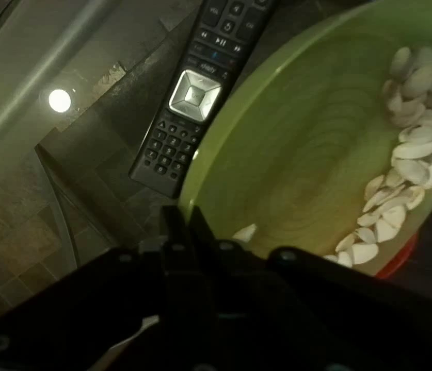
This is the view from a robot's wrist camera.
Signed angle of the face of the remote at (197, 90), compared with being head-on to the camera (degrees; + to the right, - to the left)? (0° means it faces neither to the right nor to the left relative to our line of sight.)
-7
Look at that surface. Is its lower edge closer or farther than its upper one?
farther
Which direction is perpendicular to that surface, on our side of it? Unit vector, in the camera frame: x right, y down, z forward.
x=-0.09, y=0.40, z=-0.91
